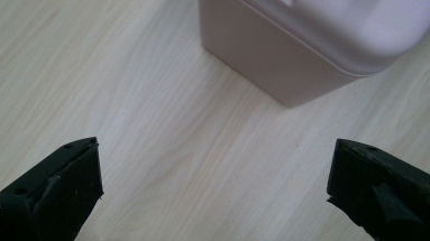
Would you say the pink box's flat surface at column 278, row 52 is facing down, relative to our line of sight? Yes
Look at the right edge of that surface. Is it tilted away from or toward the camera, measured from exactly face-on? Toward
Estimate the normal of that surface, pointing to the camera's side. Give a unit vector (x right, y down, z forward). (-0.60, 0.79, -0.10)
